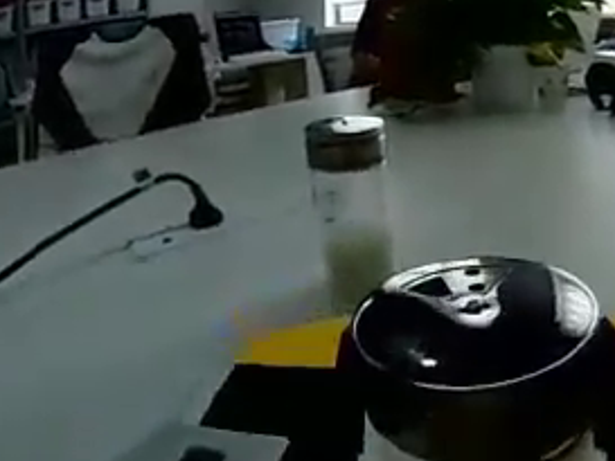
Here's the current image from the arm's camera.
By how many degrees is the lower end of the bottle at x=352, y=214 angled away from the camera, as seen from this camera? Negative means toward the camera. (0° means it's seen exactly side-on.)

26

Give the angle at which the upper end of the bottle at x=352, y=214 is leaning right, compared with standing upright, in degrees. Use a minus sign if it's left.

3

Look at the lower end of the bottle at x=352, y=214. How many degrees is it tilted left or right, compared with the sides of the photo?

Right by 5°

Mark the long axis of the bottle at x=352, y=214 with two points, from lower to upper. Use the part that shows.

x=362, y=311 and x=345, y=117

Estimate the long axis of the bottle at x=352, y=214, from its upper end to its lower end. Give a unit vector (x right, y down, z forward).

(0.10, 0.89, 0.44)

